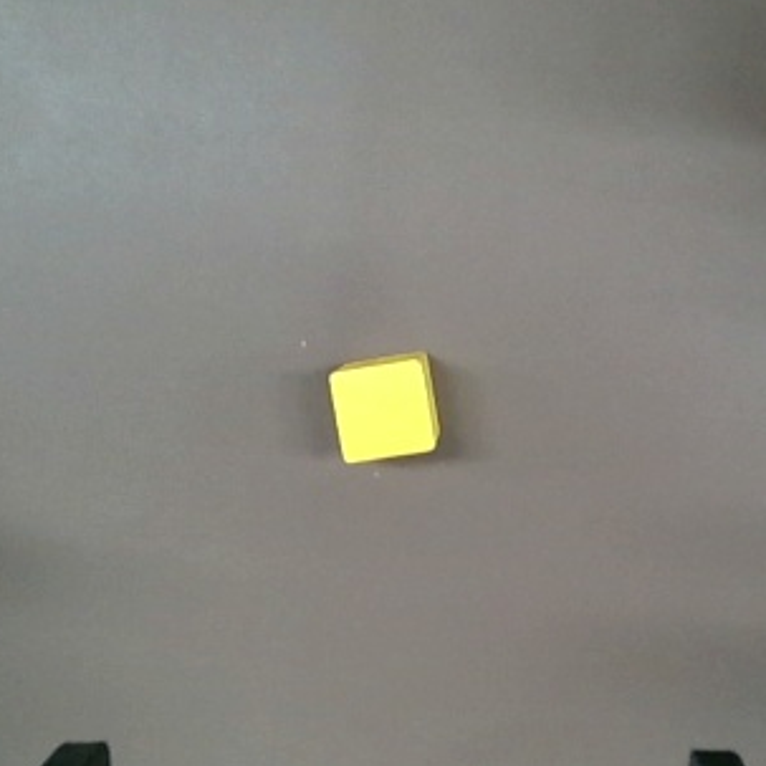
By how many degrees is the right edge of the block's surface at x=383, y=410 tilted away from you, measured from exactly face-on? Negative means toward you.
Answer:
-7
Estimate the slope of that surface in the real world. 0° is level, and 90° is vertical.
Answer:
2°
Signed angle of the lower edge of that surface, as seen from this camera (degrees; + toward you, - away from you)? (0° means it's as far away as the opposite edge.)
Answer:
-7
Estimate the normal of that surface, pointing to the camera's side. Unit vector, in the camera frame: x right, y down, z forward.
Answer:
(-0.11, 0.09, -0.99)
